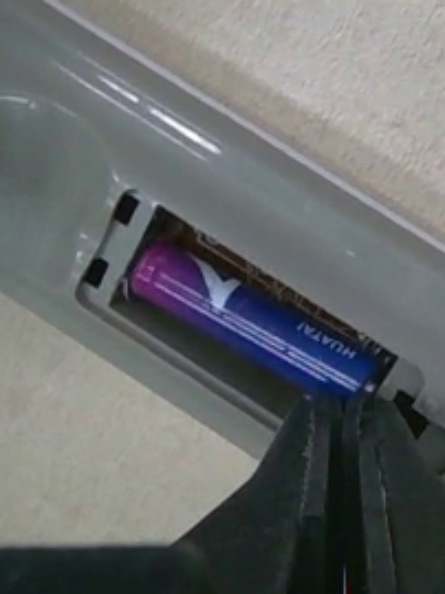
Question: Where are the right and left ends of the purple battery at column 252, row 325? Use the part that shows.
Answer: column 368, row 386 and column 135, row 262

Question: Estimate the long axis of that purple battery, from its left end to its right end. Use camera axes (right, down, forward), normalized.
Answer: (0.87, 0.47, -0.18)

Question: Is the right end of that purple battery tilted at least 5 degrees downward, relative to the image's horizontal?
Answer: yes

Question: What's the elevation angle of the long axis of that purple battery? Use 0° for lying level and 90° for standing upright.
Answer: 1 degree

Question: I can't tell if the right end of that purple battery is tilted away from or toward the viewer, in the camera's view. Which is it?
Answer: toward

